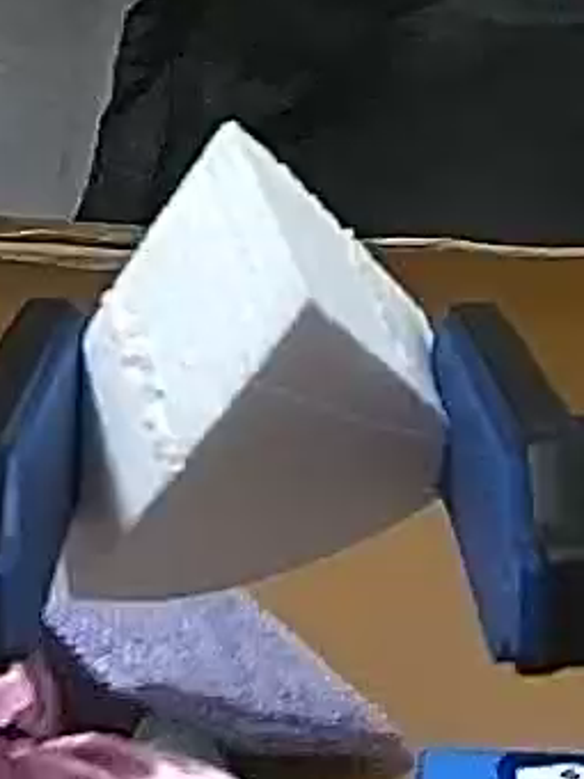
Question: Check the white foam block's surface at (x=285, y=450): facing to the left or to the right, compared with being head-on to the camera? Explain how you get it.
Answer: Normal (right, down, forward): x=0.32, y=0.64, z=-0.70
Result: right

